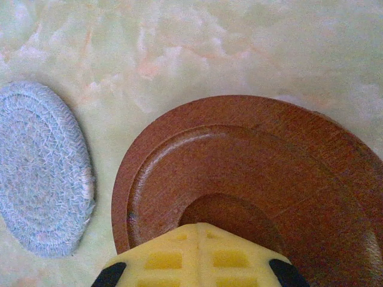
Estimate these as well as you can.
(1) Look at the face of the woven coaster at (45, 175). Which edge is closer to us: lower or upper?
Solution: Upper
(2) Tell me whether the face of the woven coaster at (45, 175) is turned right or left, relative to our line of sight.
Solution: Left
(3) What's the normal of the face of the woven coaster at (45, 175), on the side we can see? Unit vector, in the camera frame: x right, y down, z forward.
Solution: x=-0.45, y=0.14, z=-0.88
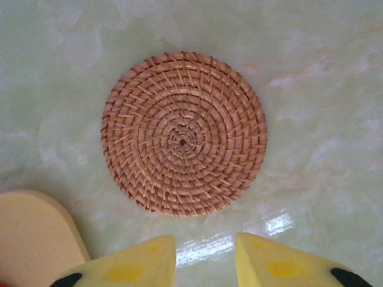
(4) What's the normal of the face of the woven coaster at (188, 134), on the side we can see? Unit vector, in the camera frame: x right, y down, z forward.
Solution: x=-0.06, y=0.13, z=-0.99
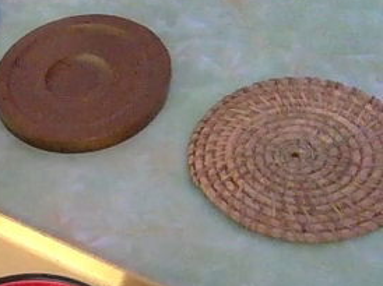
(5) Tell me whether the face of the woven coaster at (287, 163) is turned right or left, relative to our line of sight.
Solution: Right
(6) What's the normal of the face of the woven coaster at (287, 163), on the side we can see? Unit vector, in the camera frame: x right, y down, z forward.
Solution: x=0.10, y=-0.62, z=-0.77
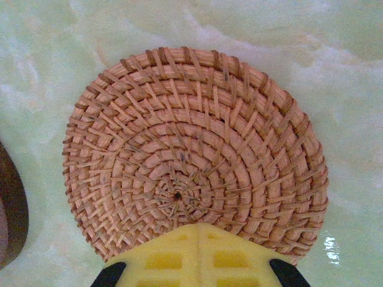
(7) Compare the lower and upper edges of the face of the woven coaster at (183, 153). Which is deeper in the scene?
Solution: Lower
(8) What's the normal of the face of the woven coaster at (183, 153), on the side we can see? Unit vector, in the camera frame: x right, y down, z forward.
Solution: x=-0.21, y=0.25, z=-0.94
